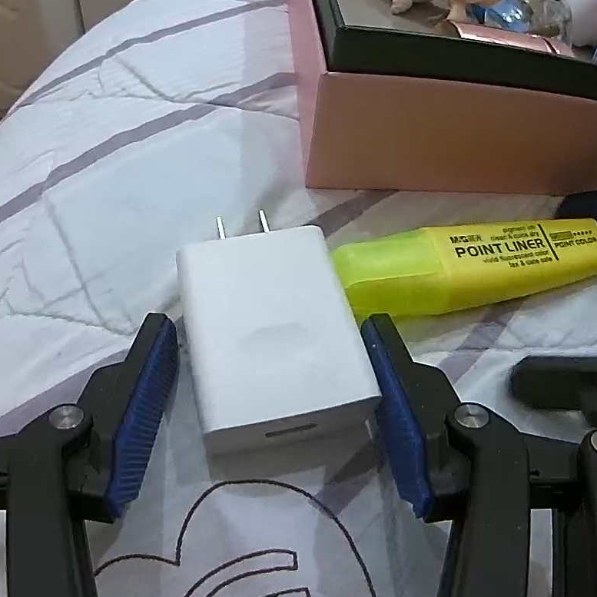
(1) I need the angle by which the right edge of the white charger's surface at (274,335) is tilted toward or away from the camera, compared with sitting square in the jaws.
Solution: 0 degrees
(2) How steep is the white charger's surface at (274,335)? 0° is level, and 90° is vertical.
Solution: 2 degrees
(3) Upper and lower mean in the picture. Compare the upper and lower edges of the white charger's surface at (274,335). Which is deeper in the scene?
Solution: upper
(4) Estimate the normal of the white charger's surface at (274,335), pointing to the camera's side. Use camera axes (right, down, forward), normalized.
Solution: [0.08, -0.50, -0.86]
